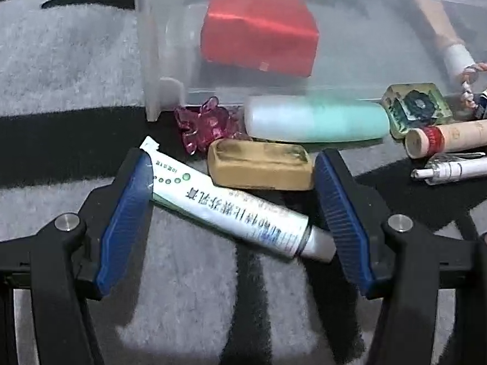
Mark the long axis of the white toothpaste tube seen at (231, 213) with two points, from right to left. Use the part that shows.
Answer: (335, 252) and (130, 164)
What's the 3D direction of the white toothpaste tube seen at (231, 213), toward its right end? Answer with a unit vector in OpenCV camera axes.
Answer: x=0.92, y=0.40, z=-0.04
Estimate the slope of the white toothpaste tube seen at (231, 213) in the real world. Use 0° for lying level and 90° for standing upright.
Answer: 0 degrees.
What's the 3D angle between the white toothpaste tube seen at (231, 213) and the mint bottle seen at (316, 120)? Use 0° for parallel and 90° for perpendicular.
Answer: 28 degrees.
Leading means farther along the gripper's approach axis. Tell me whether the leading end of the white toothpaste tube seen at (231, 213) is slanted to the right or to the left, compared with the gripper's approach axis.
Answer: Left.
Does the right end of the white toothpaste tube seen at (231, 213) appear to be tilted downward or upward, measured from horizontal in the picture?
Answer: Down.
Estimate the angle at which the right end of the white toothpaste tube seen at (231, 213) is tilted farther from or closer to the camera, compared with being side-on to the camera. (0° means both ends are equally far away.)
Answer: 2 degrees closer.
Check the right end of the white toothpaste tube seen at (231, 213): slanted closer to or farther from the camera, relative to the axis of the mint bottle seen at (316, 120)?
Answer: Closer.
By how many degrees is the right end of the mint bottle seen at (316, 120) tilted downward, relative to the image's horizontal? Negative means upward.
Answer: 2
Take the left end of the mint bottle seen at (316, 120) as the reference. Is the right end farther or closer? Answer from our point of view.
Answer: Farther.
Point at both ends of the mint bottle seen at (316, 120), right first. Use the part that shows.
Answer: (389, 122) and (243, 117)
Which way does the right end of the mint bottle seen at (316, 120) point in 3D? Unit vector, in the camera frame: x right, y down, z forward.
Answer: x=0.97, y=0.01, z=0.24
